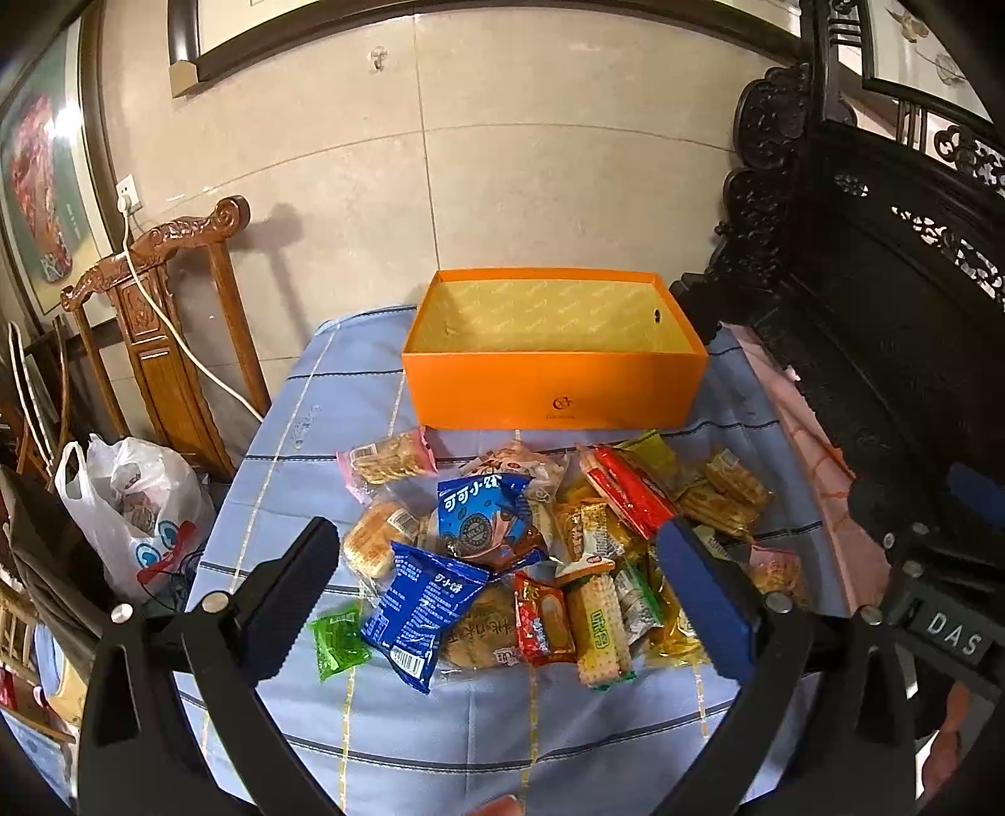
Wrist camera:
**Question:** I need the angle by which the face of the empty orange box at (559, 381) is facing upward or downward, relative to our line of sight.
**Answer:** 41 degrees down

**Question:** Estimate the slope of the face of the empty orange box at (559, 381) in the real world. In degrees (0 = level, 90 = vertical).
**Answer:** 90 degrees

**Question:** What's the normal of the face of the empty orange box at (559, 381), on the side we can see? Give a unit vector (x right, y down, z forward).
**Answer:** (-0.04, 0.70, -0.71)

